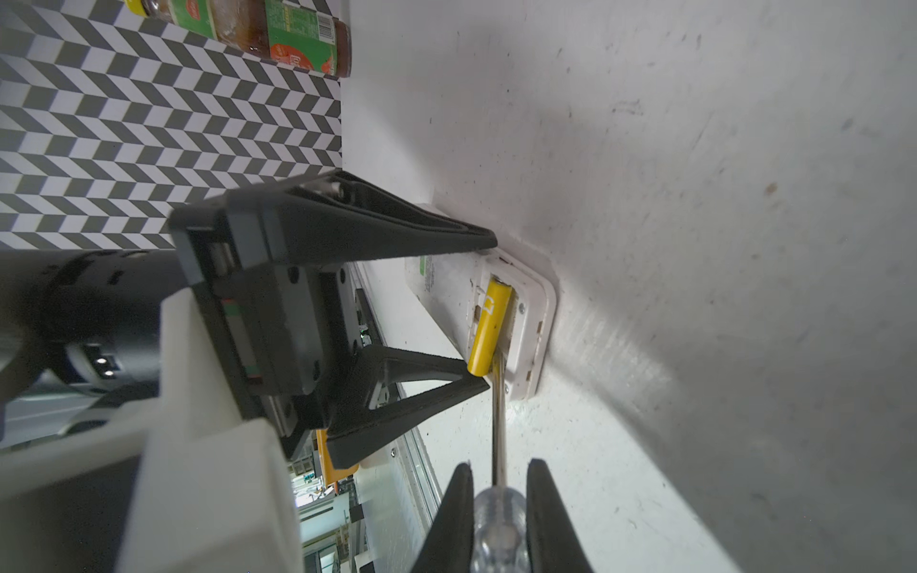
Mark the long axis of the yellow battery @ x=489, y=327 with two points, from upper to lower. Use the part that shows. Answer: x=502, y=280 and x=476, y=375
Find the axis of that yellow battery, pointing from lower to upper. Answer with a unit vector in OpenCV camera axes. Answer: (0.23, -0.92, -0.30)
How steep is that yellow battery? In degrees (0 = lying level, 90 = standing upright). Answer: 8°.
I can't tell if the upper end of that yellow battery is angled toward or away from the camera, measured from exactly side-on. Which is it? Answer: Toward.
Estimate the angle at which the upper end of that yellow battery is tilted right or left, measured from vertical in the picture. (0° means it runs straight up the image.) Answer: 15° right.
